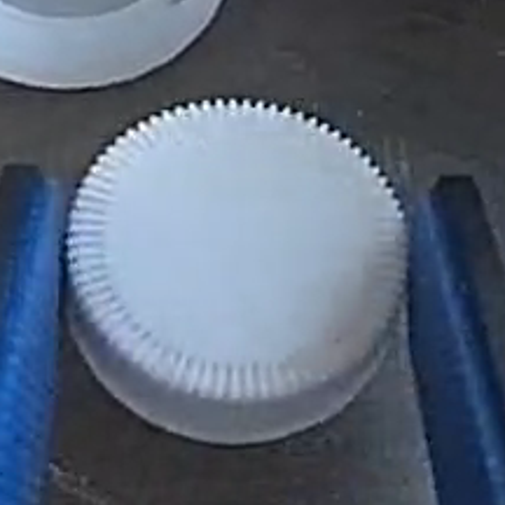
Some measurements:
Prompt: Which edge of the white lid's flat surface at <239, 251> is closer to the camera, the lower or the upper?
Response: The lower edge.

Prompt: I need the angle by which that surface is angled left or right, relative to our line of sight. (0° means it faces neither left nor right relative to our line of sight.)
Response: 8 degrees right.

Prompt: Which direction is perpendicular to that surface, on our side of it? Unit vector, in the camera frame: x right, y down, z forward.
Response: x=0.13, y=-0.44, z=-0.89

